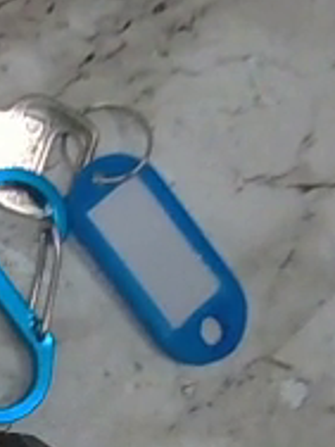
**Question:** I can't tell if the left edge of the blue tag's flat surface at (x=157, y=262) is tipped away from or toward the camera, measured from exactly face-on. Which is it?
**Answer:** Toward.

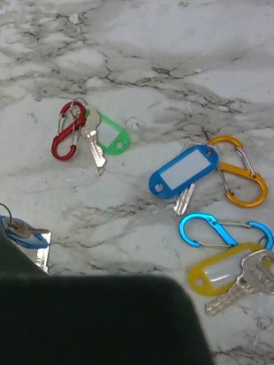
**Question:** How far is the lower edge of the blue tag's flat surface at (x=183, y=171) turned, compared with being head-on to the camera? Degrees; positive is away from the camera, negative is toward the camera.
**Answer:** -17

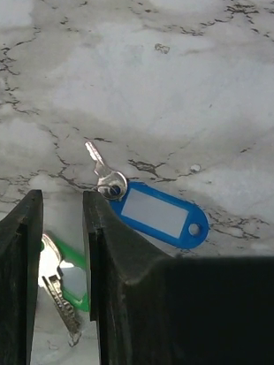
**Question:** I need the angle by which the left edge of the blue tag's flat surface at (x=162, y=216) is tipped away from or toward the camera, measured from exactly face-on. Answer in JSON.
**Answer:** {"direction": "toward", "degrees": 4}

